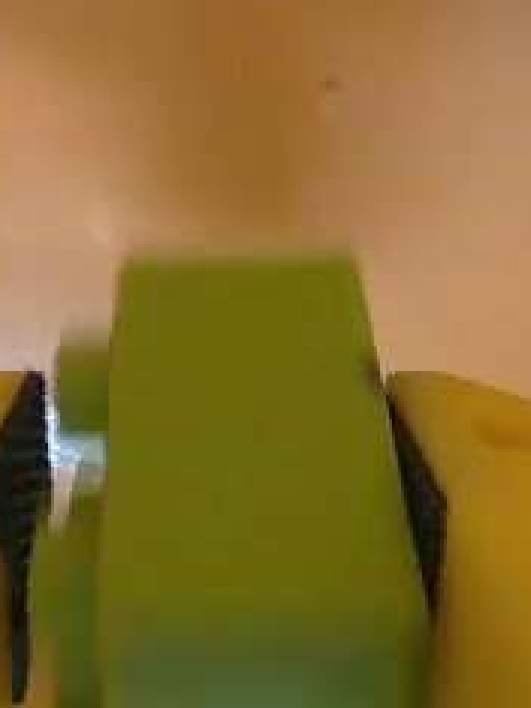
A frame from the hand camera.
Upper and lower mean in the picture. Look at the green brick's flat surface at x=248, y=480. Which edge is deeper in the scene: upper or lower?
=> The upper edge.
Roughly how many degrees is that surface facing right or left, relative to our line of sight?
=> Left by 2 deg.
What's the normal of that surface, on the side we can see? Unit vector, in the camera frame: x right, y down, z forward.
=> x=-0.02, y=-0.66, z=-0.75
